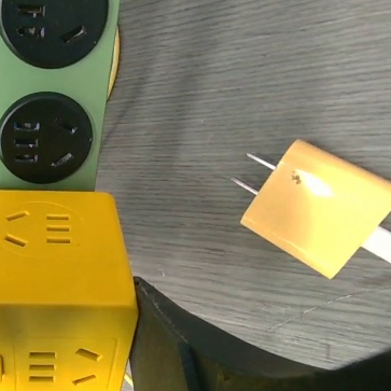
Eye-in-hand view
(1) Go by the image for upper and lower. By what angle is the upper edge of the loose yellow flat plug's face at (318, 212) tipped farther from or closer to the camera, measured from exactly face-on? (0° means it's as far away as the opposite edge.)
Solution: closer to the camera by 4°
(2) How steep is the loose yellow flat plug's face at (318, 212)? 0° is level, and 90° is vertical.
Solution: 1°
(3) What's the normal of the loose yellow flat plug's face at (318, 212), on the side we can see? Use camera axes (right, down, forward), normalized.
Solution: [-0.34, 0.03, -0.94]
